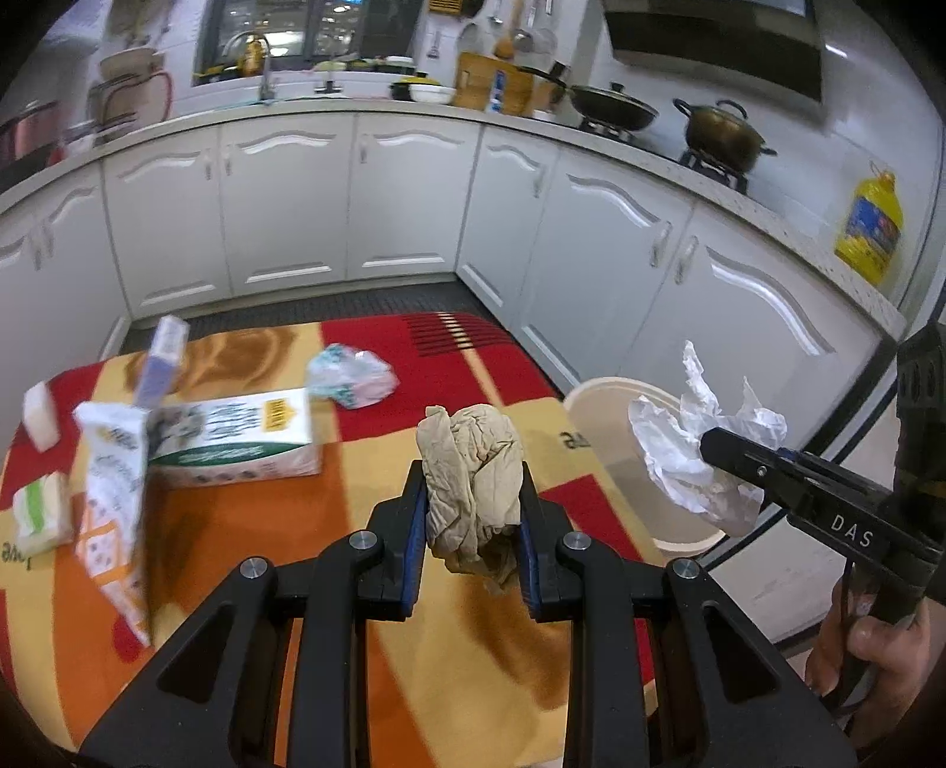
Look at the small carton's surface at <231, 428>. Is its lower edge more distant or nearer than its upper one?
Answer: Nearer
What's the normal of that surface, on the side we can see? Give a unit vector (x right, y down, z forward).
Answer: (0.18, -0.70, -0.69)
